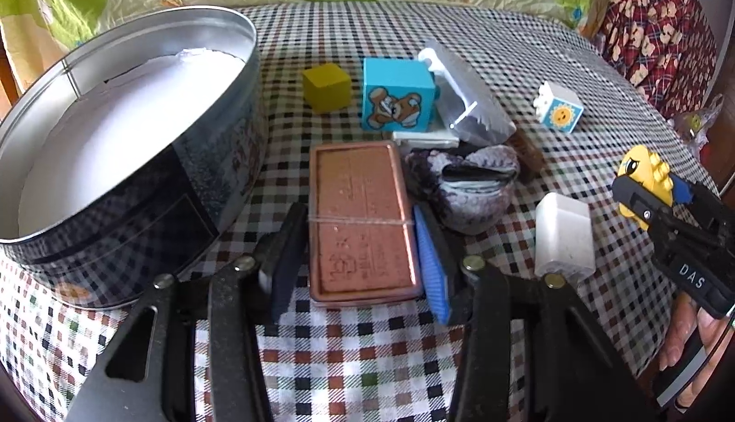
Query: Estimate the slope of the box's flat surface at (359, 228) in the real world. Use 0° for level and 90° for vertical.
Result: 6°
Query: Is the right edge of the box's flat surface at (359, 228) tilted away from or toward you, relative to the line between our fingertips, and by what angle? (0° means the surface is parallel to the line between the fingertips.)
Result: 1° away
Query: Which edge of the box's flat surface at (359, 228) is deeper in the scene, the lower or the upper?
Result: upper
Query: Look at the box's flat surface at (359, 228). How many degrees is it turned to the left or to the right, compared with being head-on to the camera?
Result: 2° right
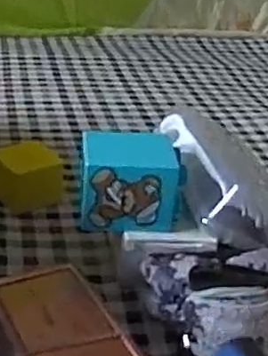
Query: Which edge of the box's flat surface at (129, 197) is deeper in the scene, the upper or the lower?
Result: lower
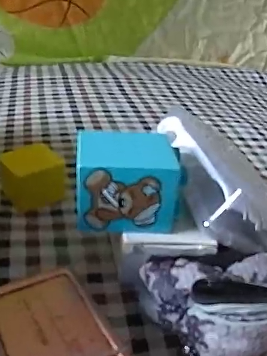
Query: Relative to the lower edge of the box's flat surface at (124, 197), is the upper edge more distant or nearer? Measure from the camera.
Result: nearer
